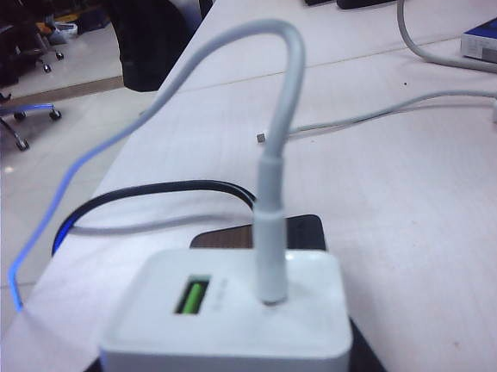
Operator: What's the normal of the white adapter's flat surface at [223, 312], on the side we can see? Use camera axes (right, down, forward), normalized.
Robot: (-0.05, -0.85, -0.52)
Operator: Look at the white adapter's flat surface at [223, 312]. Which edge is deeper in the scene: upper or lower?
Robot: the upper edge
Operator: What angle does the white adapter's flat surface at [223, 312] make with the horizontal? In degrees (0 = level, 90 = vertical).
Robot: 14°
